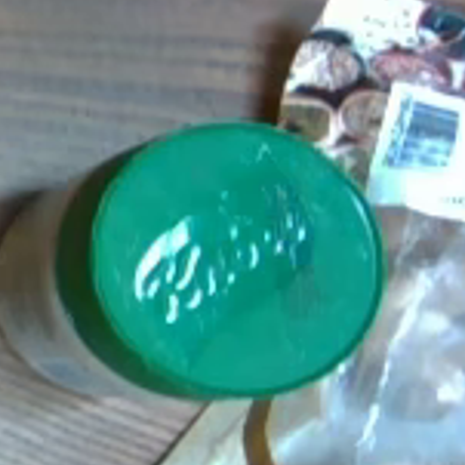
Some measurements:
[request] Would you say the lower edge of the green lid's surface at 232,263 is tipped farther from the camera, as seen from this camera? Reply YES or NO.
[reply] NO
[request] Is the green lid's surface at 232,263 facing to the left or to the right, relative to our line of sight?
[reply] right
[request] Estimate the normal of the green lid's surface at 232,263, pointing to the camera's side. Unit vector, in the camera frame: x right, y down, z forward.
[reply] x=0.46, y=-0.16, z=-0.88
